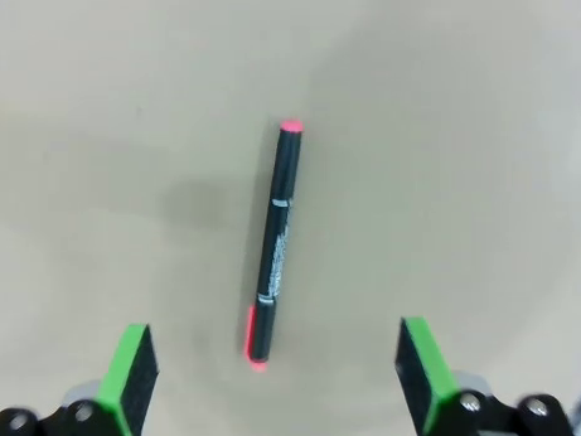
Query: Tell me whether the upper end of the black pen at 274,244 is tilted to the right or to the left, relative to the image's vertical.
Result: Right.
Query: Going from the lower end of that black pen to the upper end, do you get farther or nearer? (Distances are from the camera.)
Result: Nearer.
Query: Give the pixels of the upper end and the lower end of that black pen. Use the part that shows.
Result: 293,120 and 253,369
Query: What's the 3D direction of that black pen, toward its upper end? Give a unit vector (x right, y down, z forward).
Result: [0.15, -0.88, -0.44]
